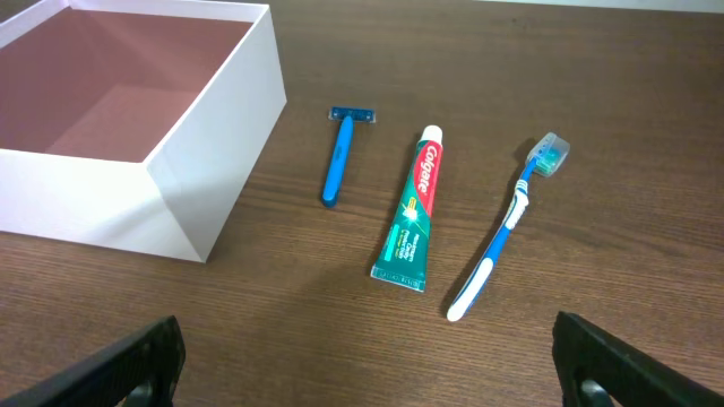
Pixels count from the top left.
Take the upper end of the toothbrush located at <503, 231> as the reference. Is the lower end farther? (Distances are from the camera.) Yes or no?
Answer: no
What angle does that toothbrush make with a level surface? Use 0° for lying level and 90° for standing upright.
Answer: 0°
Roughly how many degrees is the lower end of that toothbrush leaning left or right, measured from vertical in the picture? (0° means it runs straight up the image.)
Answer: left by 28°
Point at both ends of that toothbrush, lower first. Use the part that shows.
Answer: <454, 323> and <554, 134>
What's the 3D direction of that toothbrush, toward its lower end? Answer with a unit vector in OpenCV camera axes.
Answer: (-0.56, 0.64, -0.52)
